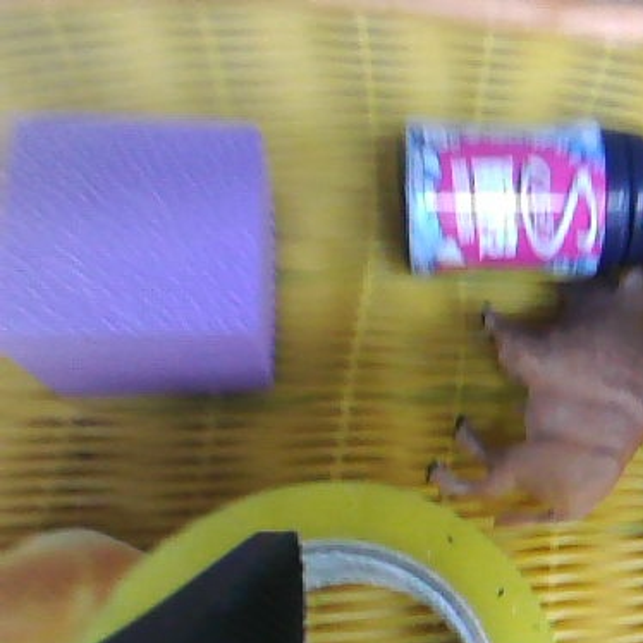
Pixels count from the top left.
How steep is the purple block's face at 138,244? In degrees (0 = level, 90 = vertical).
4°
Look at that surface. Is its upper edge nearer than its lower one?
no
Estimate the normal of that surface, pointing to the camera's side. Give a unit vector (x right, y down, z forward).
(-0.02, -0.39, -0.92)
